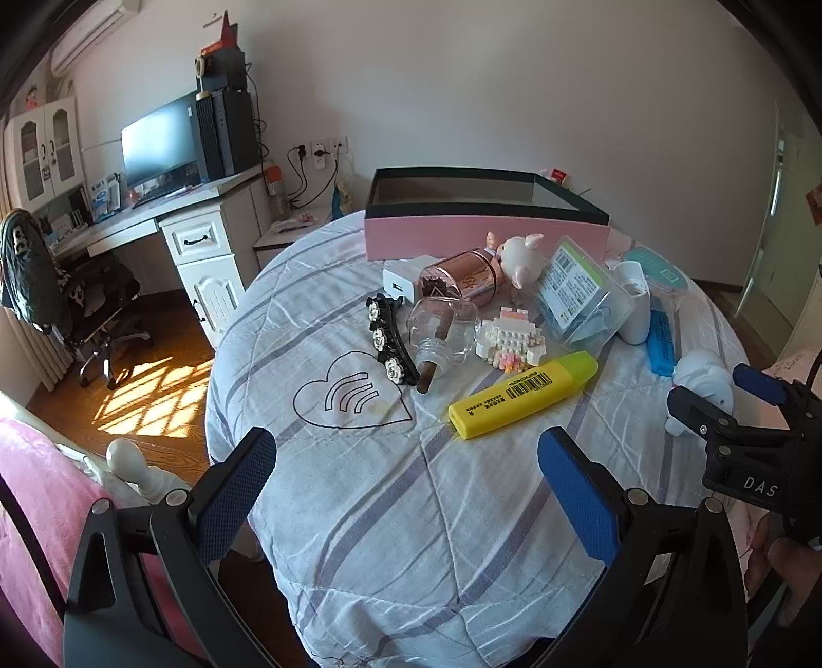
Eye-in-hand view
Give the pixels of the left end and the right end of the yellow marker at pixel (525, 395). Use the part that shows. (451, 426) and (596, 359)
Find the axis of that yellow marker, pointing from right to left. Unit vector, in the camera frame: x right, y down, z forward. [-0.93, 0.28, -0.24]
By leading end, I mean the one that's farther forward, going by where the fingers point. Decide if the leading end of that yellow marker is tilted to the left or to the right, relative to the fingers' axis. Right
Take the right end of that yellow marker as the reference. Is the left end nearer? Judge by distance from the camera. Yes
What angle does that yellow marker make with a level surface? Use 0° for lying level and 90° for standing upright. 3 degrees
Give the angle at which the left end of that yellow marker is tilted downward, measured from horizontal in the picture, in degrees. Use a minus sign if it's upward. 25
